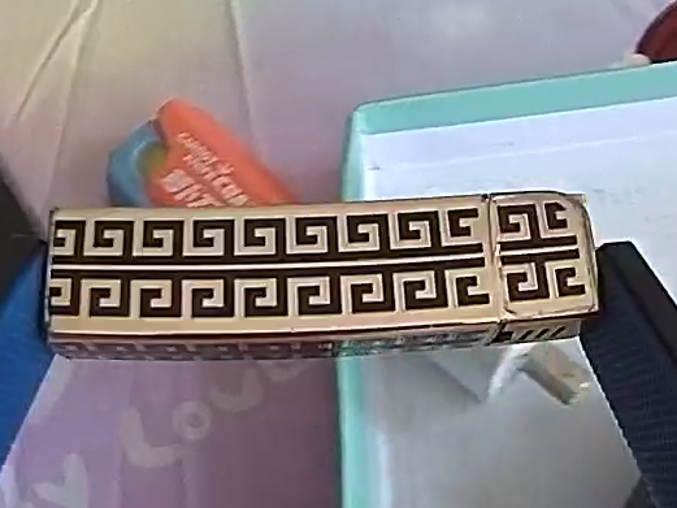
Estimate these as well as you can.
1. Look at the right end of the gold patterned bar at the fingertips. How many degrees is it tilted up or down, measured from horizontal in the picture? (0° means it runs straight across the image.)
5° up
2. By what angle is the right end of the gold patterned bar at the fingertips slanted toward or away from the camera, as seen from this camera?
1° away
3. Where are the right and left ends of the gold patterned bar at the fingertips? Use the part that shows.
[593, 250] and [45, 294]
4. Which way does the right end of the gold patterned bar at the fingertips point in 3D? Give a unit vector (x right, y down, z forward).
(1.00, -0.09, 0.03)
